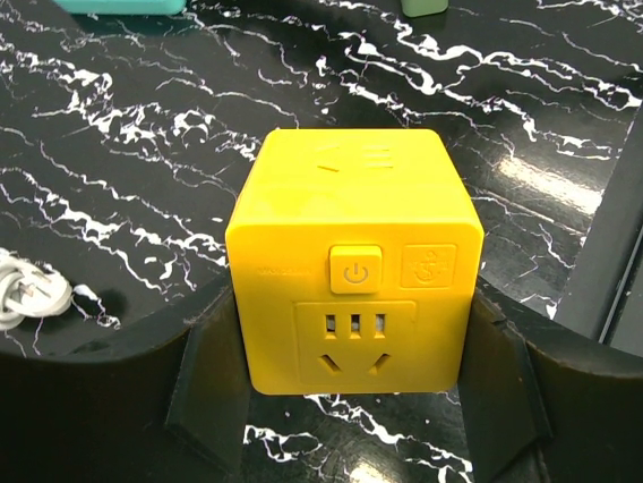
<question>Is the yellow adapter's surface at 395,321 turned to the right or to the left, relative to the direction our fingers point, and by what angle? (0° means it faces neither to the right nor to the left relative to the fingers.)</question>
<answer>2° right.</answer>
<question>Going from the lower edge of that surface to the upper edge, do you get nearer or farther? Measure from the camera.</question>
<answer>Nearer.</answer>
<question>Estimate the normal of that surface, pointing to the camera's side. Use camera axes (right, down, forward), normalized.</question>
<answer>[-0.06, 0.54, -0.84]</answer>
